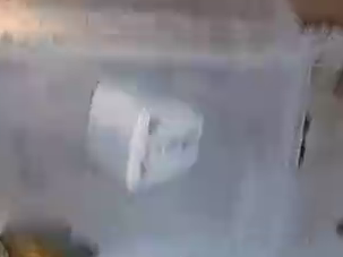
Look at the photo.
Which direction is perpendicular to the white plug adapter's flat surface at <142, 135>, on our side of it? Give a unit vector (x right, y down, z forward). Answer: (-0.08, 0.53, -0.85)
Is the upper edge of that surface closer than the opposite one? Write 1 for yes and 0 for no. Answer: 1
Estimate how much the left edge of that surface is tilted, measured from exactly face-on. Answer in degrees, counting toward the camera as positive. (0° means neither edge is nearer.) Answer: -7
